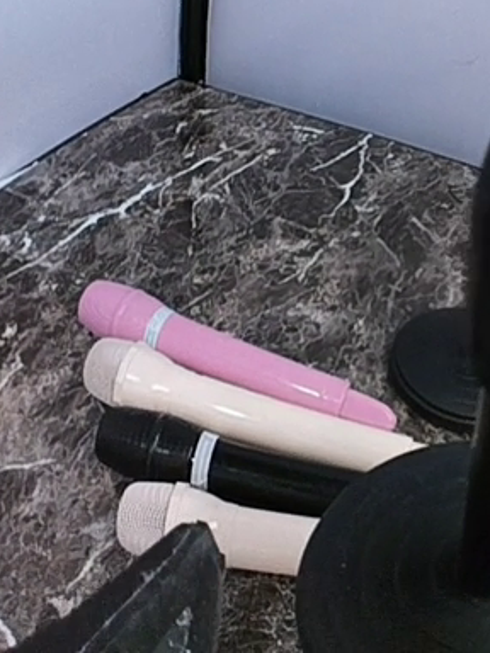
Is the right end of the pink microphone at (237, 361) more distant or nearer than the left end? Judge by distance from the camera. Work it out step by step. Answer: Ends: right (396, 421); left (83, 292)
Axis, left to right (right, down, forward): (0.90, 0.35, -0.28)
Result: Nearer
